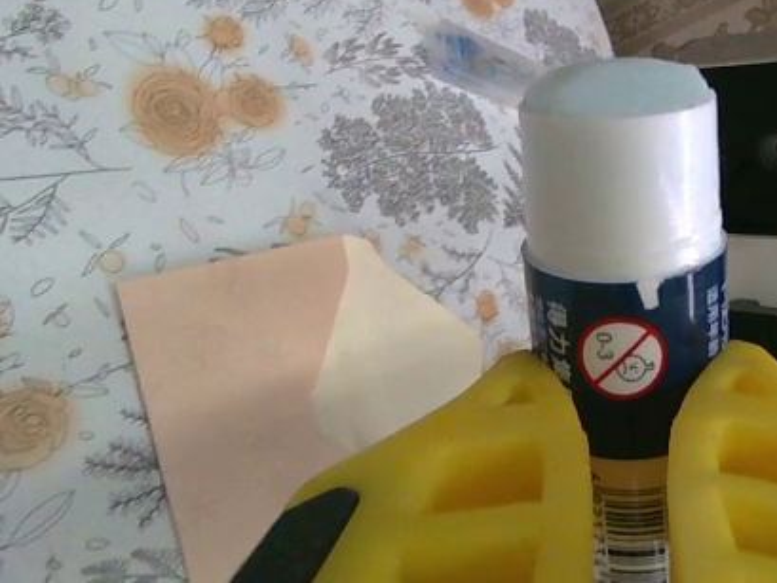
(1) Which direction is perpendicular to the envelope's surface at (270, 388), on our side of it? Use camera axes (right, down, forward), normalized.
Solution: [0.61, -0.22, -0.76]
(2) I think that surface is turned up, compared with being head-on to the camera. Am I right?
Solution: Yep
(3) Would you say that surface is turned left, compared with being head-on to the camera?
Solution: Nope
